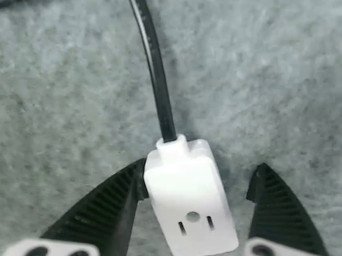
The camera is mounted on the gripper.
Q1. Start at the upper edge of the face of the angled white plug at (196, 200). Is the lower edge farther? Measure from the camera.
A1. yes

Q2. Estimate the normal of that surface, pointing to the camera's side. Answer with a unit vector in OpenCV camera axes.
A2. (-0.03, 0.44, -0.90)

